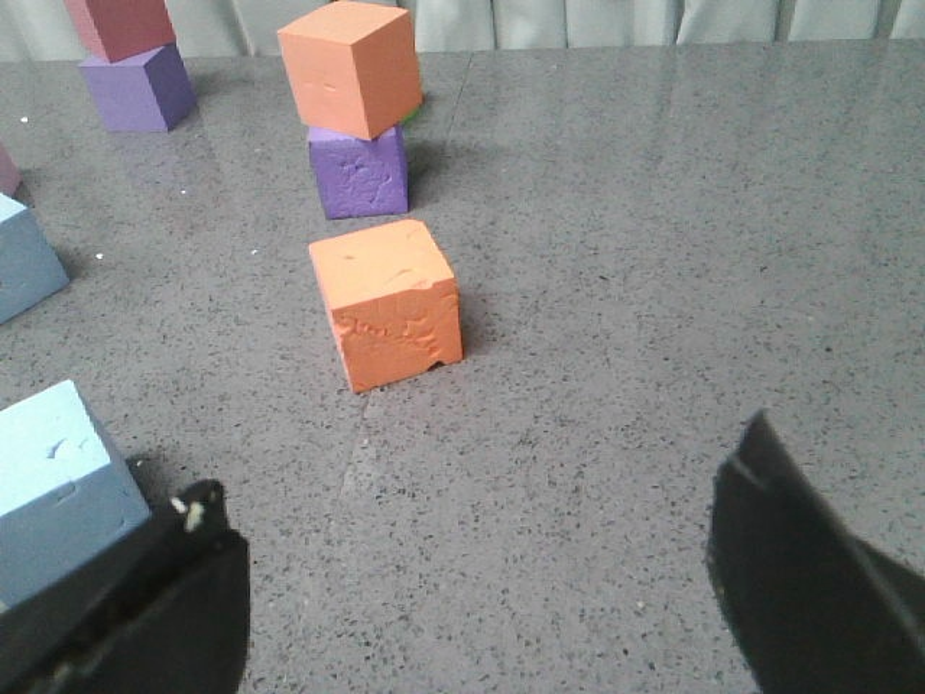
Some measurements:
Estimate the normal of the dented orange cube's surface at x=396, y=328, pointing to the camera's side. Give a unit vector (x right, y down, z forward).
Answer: [0.34, 0.63, -0.70]
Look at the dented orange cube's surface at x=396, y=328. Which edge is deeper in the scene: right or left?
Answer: the right edge
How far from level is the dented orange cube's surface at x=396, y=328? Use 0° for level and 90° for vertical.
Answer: 90 deg
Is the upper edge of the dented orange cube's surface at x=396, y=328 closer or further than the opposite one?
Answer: closer
